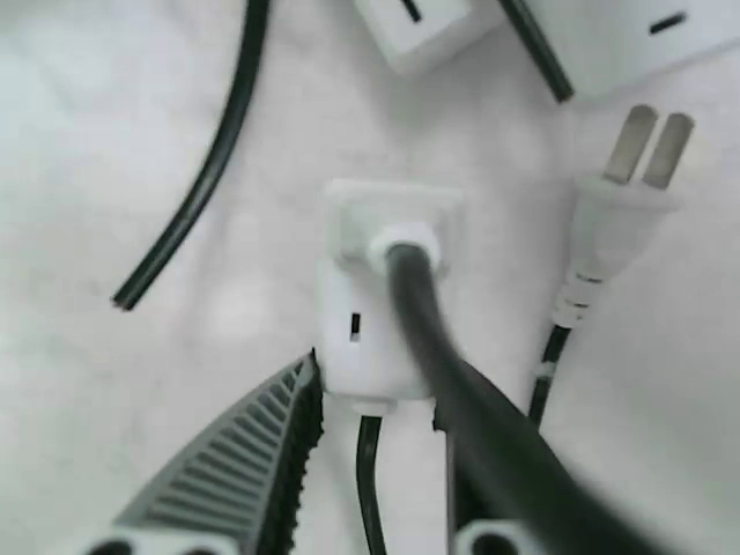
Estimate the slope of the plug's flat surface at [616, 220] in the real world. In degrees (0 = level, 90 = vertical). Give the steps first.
Normal (right, down, forward): x=-0.09, y=0.29, z=-0.95
Up: x=-0.10, y=0.29, z=-0.95
Result: 0 deg
